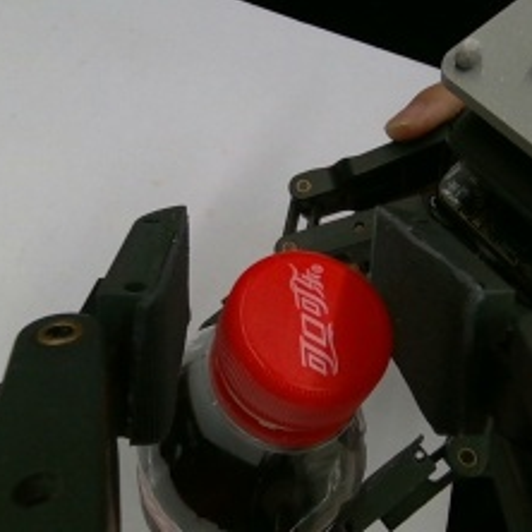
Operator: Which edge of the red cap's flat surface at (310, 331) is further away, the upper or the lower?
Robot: the upper edge
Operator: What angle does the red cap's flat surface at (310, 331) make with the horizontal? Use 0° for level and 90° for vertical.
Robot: 3 deg
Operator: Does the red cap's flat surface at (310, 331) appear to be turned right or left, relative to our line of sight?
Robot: right
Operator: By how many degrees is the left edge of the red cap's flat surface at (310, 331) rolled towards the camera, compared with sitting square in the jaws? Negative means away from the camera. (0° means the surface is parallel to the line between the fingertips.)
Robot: 12
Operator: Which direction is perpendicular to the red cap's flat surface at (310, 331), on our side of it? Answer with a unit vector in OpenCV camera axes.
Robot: x=0.24, y=-0.53, z=-0.81
